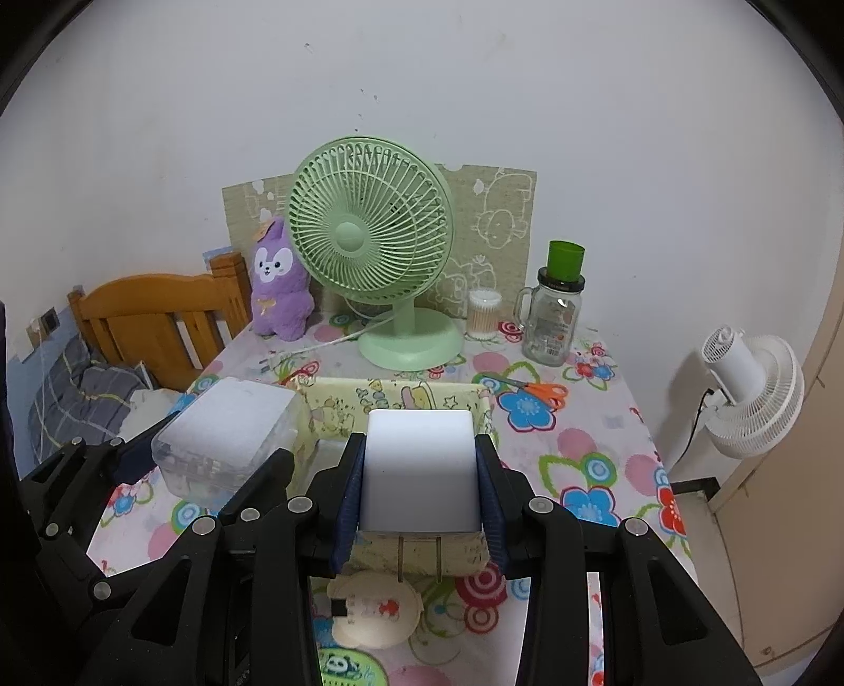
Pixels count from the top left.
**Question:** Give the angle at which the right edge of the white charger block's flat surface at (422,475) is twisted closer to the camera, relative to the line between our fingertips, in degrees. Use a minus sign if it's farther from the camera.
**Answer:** 1

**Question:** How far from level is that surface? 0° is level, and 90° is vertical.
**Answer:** 15 degrees

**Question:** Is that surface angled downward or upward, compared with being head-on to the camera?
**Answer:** Up

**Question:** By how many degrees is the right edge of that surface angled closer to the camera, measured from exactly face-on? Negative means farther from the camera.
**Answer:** 0

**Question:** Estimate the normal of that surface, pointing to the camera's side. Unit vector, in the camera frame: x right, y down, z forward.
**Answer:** x=-0.01, y=-0.67, z=-0.74

